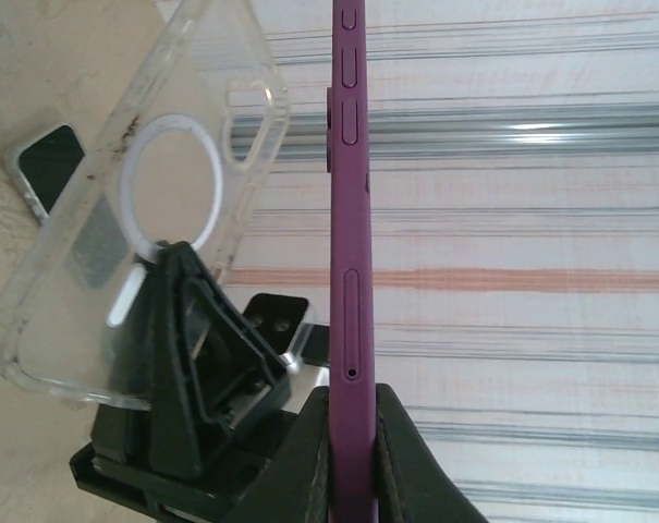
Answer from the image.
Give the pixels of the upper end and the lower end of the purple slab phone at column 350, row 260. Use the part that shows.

column 345, row 0 and column 355, row 522

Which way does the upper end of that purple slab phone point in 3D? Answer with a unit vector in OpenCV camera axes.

x=0.00, y=-0.95, z=0.31

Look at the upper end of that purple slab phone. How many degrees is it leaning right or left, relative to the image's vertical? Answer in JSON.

{"direction": "left", "degrees": 1}

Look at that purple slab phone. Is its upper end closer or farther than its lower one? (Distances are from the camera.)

farther

